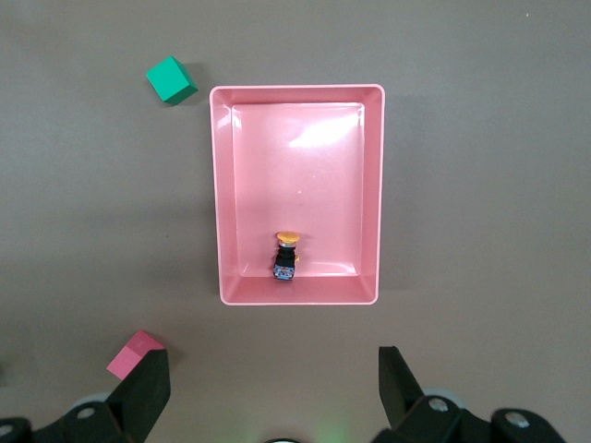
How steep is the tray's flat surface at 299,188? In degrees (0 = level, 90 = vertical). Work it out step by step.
Normal (right, down, forward): (-0.02, 0.20, -0.98)
Up: (-0.02, 0.19, -0.98)
Result: 0°.
